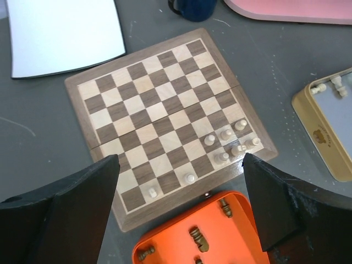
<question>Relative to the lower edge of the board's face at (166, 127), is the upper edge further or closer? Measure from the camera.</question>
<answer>Further</answer>
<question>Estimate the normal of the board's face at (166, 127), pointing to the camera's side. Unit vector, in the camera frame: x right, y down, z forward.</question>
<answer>[0.02, -0.26, -0.96]</answer>
